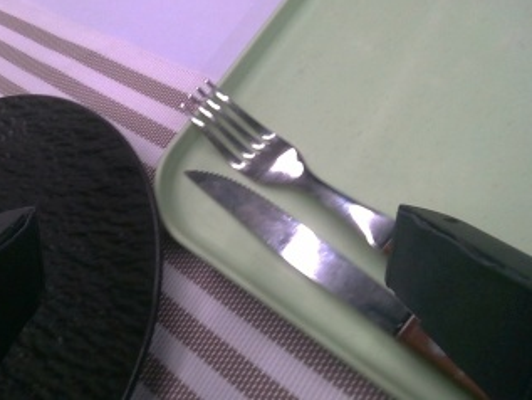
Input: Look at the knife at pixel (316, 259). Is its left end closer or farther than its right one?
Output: farther
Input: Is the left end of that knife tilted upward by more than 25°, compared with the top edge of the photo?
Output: yep
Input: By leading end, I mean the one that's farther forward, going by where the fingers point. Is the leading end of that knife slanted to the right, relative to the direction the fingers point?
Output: nope
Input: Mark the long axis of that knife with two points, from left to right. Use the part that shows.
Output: (193, 163) and (489, 393)
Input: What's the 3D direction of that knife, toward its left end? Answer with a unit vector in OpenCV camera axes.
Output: x=-0.76, y=-0.58, z=0.31
